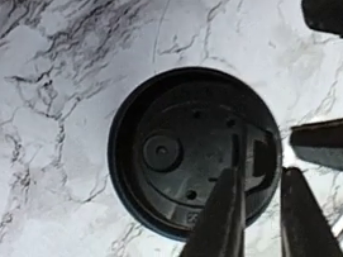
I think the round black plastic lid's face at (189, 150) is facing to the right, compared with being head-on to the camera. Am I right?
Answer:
Yes
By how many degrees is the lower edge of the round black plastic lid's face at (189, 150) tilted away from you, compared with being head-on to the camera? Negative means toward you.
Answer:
6
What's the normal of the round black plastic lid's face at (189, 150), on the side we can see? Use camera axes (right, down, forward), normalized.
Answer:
(0.12, 0.05, -0.99)
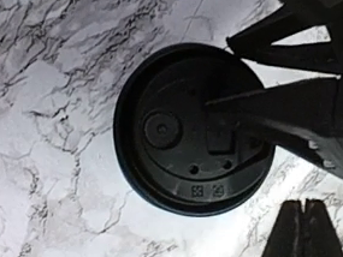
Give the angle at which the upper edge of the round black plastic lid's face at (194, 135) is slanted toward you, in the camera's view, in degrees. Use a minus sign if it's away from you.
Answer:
-1
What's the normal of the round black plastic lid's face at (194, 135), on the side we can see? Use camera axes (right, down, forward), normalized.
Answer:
(0.18, -0.03, -0.98)
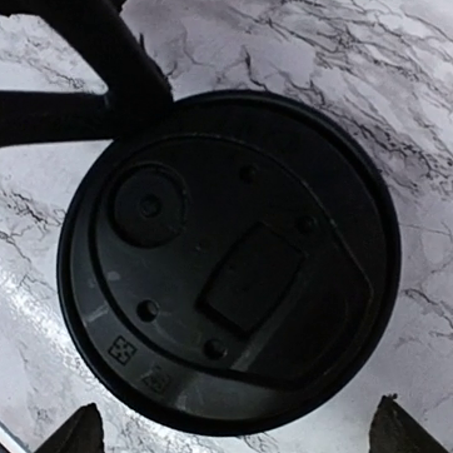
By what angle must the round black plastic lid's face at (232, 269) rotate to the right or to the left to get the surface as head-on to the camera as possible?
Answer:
Turn it 5° right
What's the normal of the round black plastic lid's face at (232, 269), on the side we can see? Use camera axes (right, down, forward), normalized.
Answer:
(-0.10, -0.13, -0.99)
